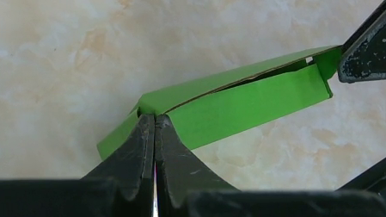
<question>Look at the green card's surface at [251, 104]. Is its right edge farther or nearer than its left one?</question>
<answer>farther</answer>
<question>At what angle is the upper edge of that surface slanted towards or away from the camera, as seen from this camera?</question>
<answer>2° away from the camera</answer>
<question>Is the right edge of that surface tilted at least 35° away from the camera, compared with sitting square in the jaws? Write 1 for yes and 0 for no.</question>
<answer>0</answer>
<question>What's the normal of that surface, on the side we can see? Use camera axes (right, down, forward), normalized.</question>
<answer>(0.47, -0.02, -0.88)</answer>
